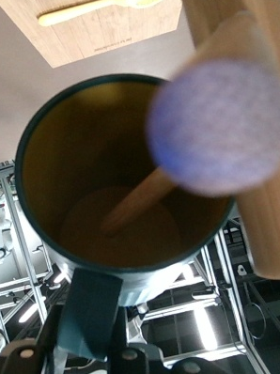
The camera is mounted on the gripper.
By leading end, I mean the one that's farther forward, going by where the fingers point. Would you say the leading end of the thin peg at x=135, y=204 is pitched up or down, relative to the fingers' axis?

Down.

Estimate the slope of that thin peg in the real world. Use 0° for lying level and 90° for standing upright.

18°.

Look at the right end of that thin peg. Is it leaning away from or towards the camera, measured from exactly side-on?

Towards.

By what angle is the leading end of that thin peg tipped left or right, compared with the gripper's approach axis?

26° left.

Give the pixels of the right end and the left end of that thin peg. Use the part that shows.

x=167, y=176 and x=103, y=231

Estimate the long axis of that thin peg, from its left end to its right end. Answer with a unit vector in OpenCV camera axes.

(0.44, -0.41, -0.79)

